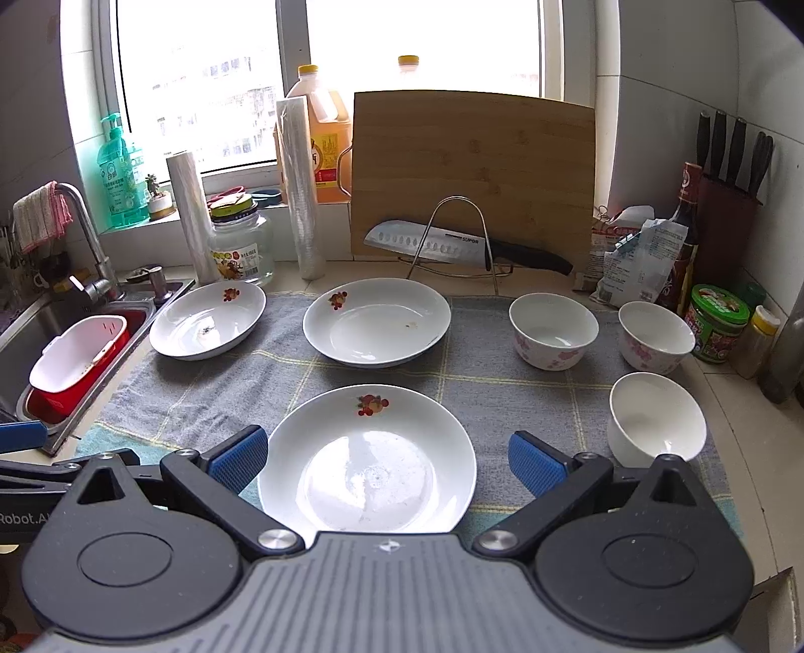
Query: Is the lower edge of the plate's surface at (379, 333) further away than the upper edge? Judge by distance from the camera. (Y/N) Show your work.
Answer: Normal (right, down, forward): (-0.05, -0.79, -0.61)
Result: N
